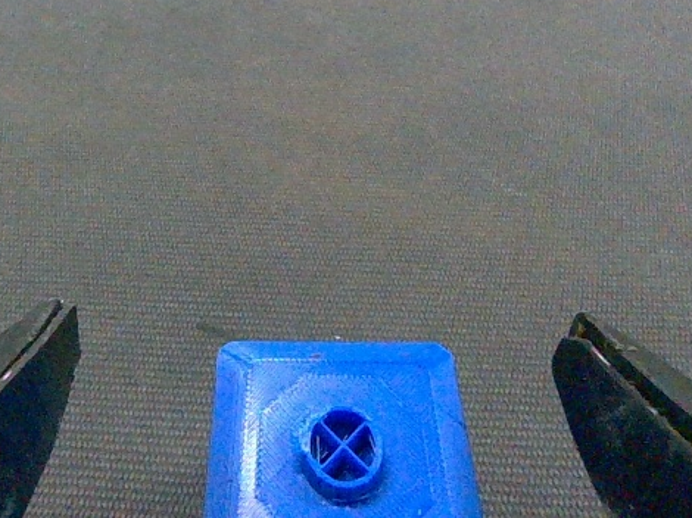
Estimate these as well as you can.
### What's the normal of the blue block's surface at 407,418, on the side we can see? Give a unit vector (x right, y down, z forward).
[0.12, -0.61, -0.78]

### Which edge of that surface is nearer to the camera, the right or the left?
the left edge

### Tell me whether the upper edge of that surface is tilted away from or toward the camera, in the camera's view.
away from the camera

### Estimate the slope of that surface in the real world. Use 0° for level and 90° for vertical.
3 deg

